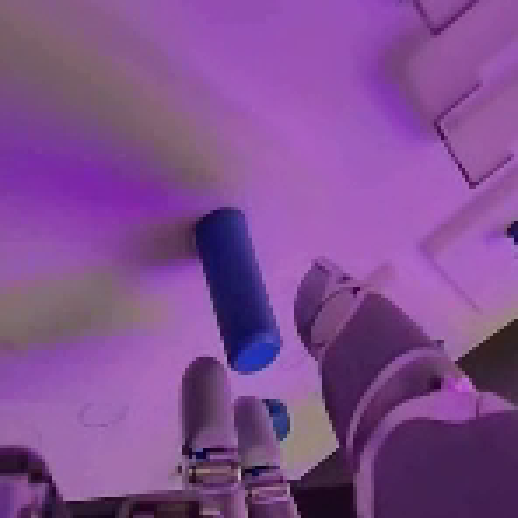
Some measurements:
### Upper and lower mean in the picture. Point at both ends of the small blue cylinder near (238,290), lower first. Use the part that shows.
(261,367) and (215,211)

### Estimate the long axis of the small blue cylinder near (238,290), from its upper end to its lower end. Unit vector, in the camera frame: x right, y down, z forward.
x=0.29, y=0.69, z=-0.66

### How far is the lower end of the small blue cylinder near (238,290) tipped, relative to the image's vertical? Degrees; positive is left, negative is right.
-17

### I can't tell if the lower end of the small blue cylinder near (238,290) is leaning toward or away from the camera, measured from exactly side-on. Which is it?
toward the camera

